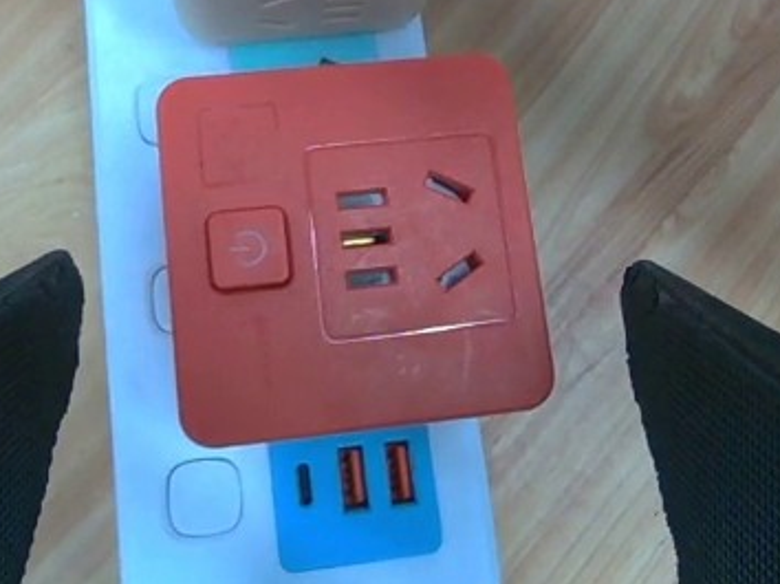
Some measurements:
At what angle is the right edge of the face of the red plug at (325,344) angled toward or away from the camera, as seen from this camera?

away by 4 deg

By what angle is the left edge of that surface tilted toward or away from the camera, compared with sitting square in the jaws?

toward by 5 deg

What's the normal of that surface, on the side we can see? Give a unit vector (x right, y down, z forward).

(0.13, -0.09, -0.99)

